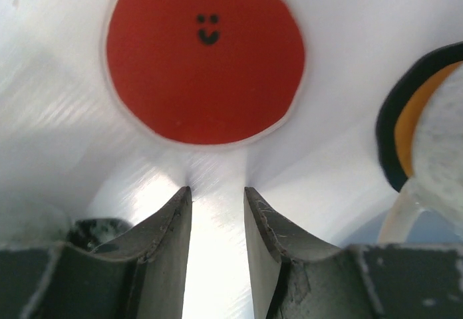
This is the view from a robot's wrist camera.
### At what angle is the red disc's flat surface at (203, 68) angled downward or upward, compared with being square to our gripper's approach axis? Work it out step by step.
Normal (right, down, forward): [0.08, 0.42, -0.90]
Fingers: [-0.03, -0.77, 0.64]
Result: up by 25 degrees

